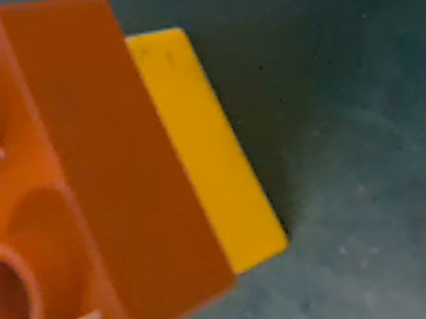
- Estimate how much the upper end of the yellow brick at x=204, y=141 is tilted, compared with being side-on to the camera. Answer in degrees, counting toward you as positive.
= -4
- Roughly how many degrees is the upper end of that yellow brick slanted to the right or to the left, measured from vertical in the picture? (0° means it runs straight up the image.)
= to the left by 26°
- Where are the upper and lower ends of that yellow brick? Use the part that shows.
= x=150, y=27 and x=263, y=262
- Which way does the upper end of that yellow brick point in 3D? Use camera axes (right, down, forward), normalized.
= [-0.43, -0.90, 0.05]
